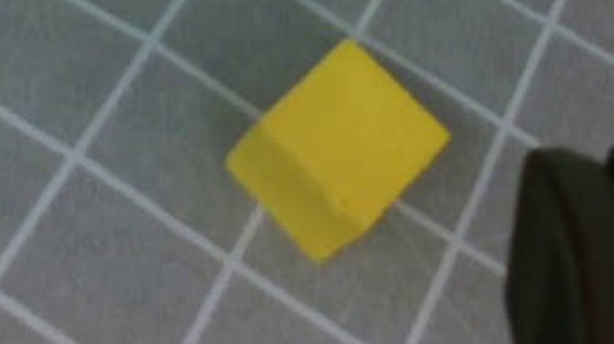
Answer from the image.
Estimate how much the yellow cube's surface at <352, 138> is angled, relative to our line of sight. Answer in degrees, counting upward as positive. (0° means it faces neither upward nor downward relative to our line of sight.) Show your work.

Normal (right, down, forward): (0.31, -0.29, -0.90)
Result: 20

